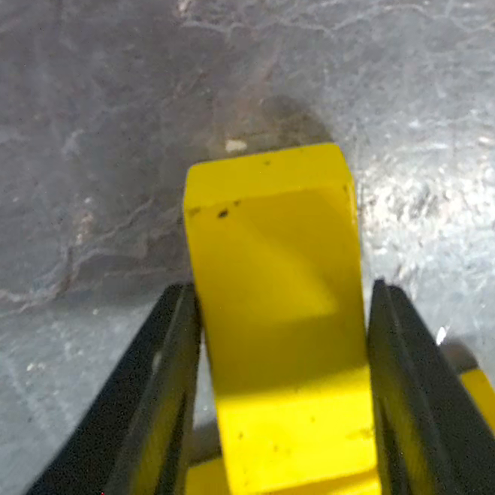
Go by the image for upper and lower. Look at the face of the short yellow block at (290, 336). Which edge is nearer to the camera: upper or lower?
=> upper
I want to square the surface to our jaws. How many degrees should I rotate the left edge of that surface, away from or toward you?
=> turn it 2 degrees away from me
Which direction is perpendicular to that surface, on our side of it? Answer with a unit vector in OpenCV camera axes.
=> [-0.02, 0.53, -0.85]
